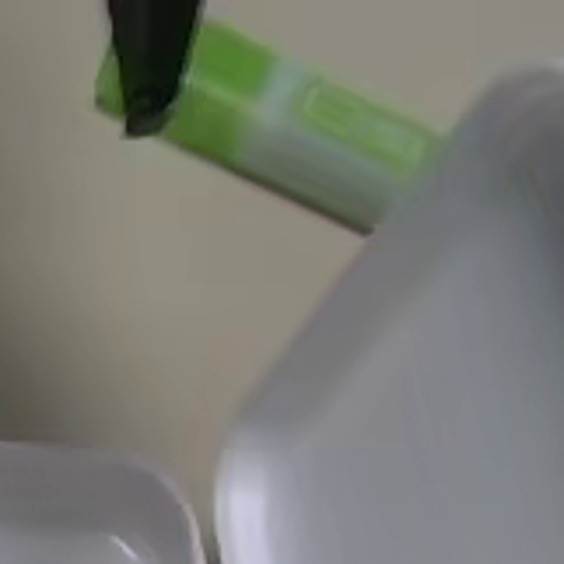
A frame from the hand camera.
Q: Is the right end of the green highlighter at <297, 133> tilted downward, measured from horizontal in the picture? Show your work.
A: Ends: right <416, 191>; left <179, 75>
Result: yep
